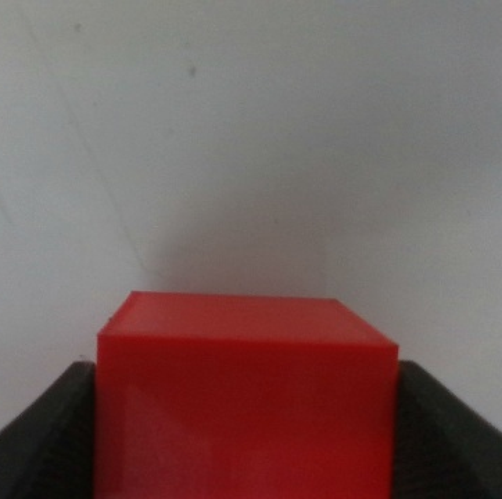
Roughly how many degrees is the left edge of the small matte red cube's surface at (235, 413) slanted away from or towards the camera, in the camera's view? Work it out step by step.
Normal (right, down, forward): (0.08, 0.04, -1.00)
Result: Towards by 3 degrees.

